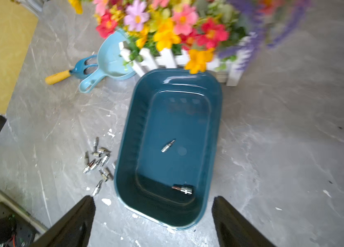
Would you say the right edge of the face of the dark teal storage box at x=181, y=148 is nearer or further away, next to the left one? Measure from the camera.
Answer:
Nearer.
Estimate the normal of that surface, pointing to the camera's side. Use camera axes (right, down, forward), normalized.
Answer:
[-0.22, -0.20, -0.96]
